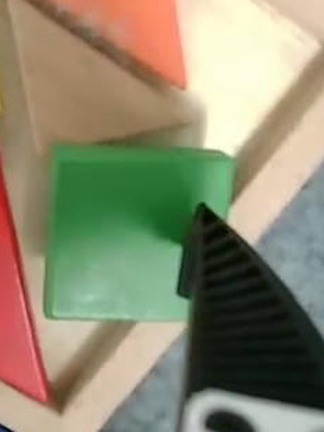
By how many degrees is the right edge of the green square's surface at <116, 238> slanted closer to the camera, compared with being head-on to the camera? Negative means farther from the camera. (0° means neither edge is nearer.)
-8
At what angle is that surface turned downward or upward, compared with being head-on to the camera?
23° down.
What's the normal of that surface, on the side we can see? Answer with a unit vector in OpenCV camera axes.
x=0.20, y=0.36, z=-0.91
